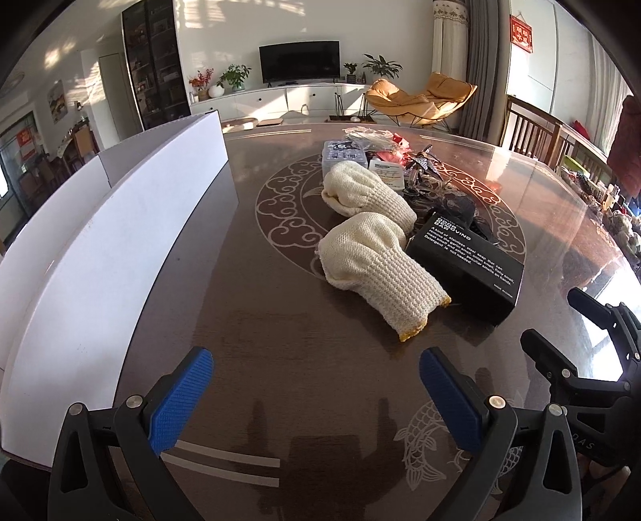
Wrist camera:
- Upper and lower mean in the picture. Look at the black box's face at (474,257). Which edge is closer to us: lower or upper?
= Lower.
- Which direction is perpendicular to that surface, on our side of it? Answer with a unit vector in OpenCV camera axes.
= [-0.04, -0.69, -0.72]
